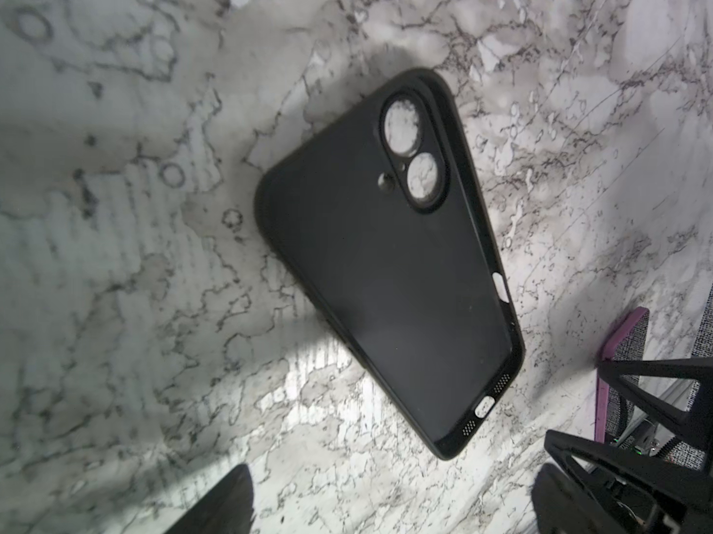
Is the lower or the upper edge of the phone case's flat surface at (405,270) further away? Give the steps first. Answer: Normal (right, down, forward): (0.49, 0.18, -0.85)
Result: The lower edge
